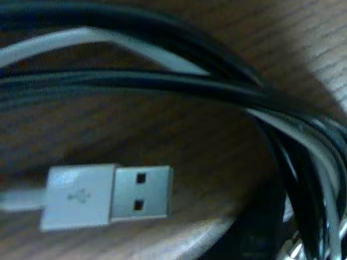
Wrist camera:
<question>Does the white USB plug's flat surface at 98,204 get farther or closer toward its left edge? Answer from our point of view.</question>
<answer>Farther.</answer>
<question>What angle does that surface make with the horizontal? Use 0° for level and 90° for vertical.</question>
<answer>9 degrees.</answer>
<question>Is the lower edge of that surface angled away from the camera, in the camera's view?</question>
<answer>Yes.</answer>
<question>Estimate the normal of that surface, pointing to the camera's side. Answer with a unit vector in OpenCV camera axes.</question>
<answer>(-0.16, 0.26, -0.95)</answer>
